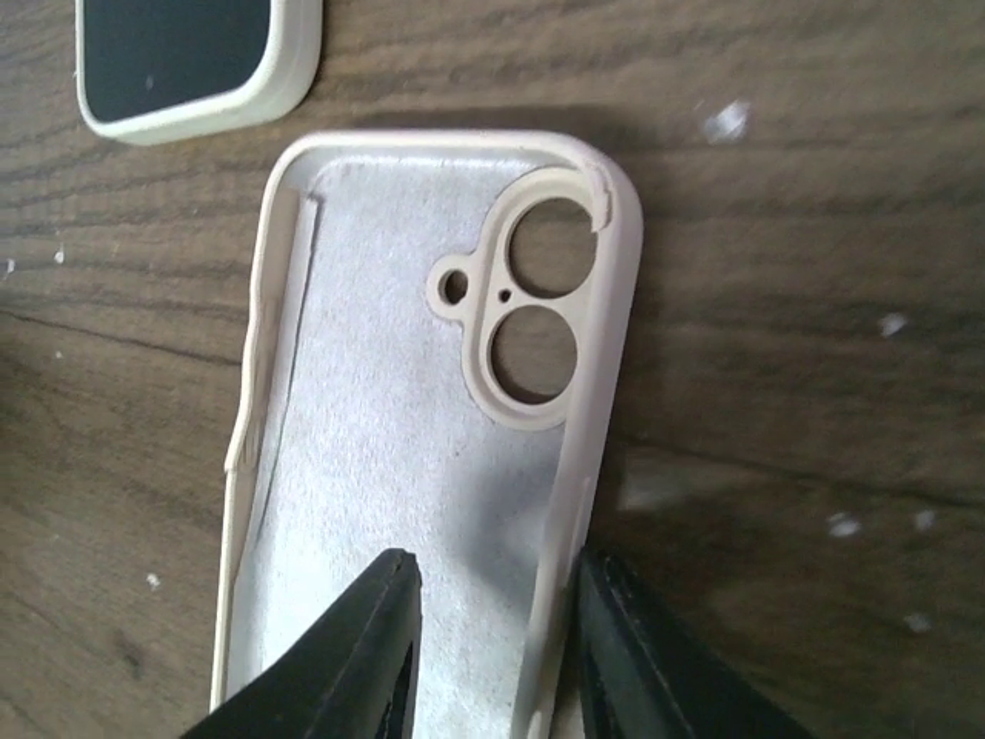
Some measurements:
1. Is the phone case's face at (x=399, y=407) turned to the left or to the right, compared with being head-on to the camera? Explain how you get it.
Normal (right, down, forward): [-0.49, 0.06, -0.87]
Result: left
